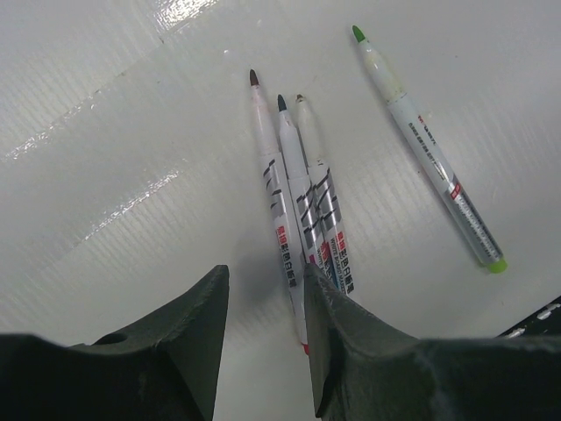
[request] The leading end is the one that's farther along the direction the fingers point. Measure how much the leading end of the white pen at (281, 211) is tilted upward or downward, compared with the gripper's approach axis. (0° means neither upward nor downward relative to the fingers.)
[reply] 52 deg upward
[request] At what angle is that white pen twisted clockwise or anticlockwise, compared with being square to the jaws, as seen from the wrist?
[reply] 15 deg anticlockwise
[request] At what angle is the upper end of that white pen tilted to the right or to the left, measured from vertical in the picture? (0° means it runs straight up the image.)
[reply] 12 deg to the left
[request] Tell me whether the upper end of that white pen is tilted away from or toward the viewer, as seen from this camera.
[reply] Toward the viewer
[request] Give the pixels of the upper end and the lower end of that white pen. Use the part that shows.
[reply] (252, 69) and (310, 352)
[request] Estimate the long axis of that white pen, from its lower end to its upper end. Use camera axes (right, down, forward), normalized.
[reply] (-0.20, -0.97, -0.16)
